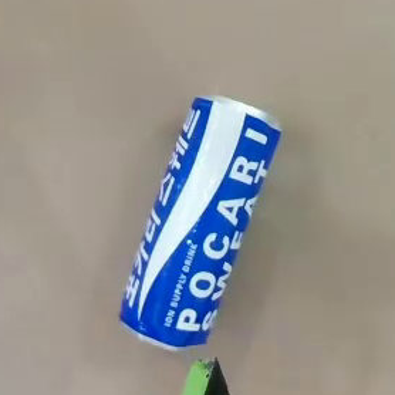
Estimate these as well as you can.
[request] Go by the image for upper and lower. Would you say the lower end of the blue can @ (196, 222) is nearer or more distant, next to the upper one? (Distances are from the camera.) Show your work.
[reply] Ends: lower (156, 344); upper (240, 102)
Axis, upper to lower (right, down, forward): x=-0.34, y=0.94, z=0.09
Result: More distant.
